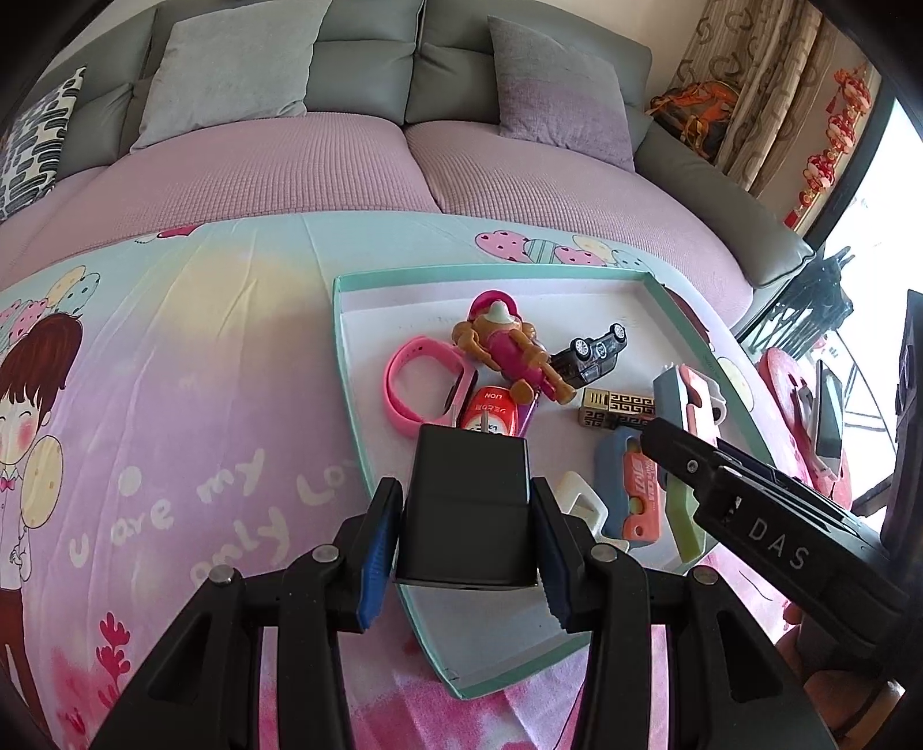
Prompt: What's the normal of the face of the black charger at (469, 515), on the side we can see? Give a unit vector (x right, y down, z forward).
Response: [0.14, -0.60, -0.79]

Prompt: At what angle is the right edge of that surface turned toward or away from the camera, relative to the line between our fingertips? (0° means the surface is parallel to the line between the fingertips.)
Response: away from the camera by 7 deg

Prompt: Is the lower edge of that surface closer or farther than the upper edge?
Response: closer

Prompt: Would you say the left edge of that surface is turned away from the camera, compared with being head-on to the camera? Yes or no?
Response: no

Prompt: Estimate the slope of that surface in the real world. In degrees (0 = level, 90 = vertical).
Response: 5 deg

